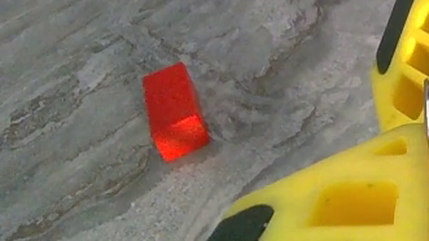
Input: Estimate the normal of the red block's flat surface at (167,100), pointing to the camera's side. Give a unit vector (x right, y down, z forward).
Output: [-0.31, -0.63, -0.71]
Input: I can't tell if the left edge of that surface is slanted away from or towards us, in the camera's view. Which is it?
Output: away
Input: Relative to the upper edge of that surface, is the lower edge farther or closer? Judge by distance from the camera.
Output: closer
